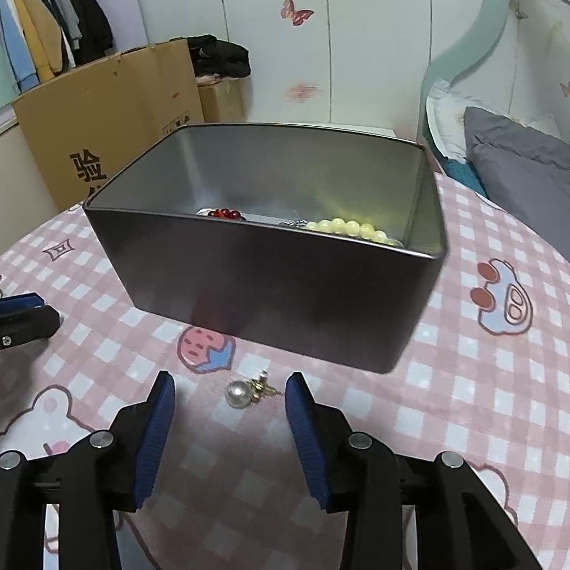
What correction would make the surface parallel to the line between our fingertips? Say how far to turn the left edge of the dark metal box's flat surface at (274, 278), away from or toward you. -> Turn it 23° toward me.
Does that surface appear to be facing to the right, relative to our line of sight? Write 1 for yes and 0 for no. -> 0
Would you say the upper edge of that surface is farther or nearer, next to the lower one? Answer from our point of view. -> Nearer.
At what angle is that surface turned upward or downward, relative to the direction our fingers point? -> 38° down.
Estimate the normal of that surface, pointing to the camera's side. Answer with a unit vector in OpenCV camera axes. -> (-0.28, 0.70, -0.66)
